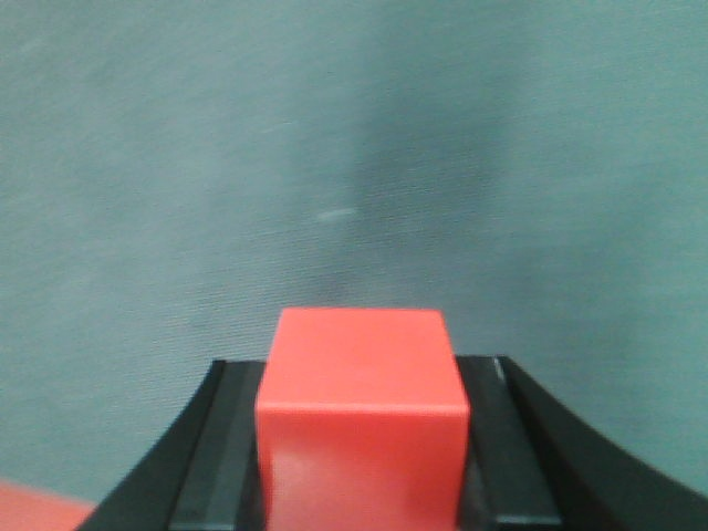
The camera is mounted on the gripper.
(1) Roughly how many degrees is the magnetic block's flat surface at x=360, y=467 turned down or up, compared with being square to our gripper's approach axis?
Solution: Down by 2°
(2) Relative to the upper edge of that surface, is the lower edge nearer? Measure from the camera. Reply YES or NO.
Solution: NO
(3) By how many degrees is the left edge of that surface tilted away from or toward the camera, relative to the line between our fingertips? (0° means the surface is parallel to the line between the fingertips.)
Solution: Toward the camera by 2°
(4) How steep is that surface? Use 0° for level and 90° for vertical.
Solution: 24°
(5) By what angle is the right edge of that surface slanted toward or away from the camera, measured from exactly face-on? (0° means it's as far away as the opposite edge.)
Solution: Away from the camera by 4°
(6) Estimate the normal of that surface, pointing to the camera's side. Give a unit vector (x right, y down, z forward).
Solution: (0.04, 0.42, -0.91)
